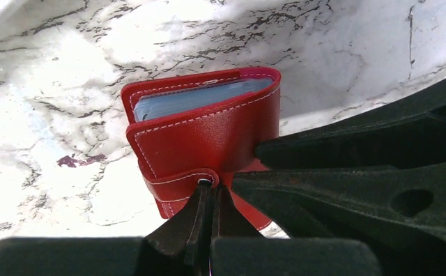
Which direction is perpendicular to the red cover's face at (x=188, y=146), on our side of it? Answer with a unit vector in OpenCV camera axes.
(0.23, 0.54, -0.81)
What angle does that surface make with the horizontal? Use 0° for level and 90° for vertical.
7°
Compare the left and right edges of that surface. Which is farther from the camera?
Right
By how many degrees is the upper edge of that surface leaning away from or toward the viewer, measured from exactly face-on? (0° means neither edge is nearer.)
35° toward
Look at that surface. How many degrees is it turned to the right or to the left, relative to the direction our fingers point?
14° right
